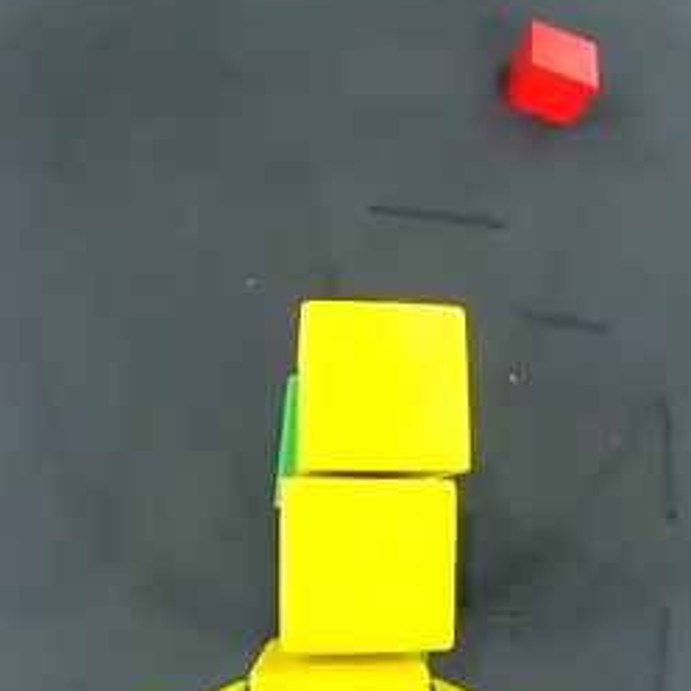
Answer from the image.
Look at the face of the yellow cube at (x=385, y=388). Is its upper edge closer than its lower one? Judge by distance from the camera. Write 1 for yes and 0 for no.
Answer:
0
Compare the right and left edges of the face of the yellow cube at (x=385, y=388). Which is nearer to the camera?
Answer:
Left.
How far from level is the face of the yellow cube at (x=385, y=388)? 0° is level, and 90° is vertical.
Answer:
1°.
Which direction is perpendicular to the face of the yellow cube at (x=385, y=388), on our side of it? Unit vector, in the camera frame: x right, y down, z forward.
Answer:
(0.07, -0.27, -0.96)
